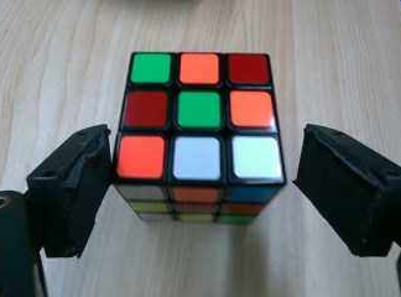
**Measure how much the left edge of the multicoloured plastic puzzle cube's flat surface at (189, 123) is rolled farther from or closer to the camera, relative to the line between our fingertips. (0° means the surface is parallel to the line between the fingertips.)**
farther by 2°

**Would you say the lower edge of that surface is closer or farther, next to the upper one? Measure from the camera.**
closer

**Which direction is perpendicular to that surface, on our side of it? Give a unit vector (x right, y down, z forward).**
x=0.01, y=-0.40, z=-0.92

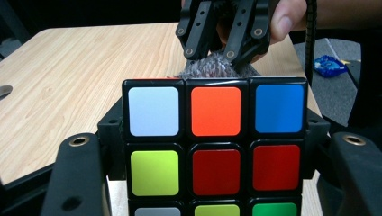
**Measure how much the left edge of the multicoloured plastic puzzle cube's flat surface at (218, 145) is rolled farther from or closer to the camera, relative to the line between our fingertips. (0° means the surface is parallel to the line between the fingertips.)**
farther by 1°

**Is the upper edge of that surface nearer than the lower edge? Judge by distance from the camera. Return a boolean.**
true

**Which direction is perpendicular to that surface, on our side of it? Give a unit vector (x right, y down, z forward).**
x=-0.01, y=0.13, z=-0.99

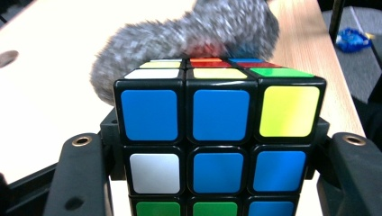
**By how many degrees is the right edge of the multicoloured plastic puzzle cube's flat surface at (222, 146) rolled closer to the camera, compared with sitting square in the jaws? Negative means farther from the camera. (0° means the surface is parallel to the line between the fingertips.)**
1

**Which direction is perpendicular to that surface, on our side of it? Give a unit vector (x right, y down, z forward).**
x=-0.01, y=0.33, z=-0.95

